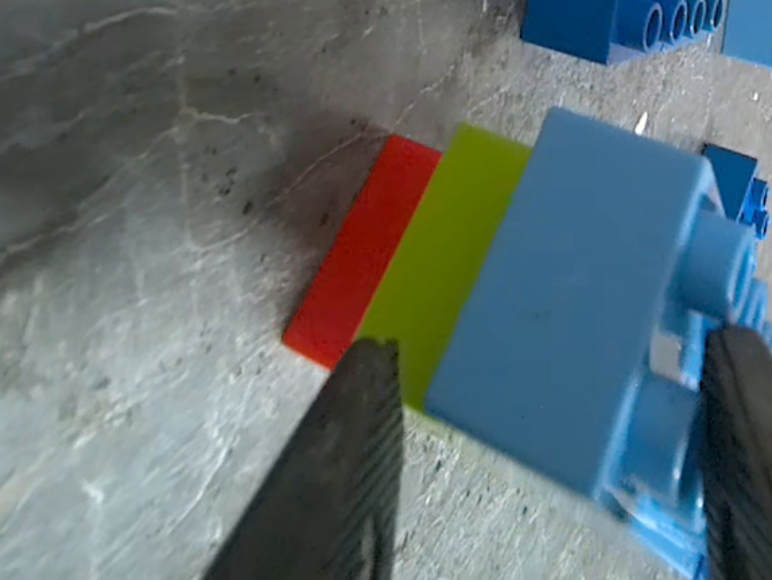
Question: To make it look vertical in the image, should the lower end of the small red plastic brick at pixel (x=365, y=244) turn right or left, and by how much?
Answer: turn it 27° right

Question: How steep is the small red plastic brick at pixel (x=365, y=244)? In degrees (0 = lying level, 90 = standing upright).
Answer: 1°

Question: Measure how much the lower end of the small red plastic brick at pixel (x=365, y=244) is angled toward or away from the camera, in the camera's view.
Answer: 8° toward the camera

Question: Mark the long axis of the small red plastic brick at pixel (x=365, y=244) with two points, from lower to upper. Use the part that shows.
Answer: (x=306, y=358) and (x=418, y=140)

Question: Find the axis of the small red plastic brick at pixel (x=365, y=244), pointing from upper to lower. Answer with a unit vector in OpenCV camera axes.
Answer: (-0.47, 0.88, -0.11)

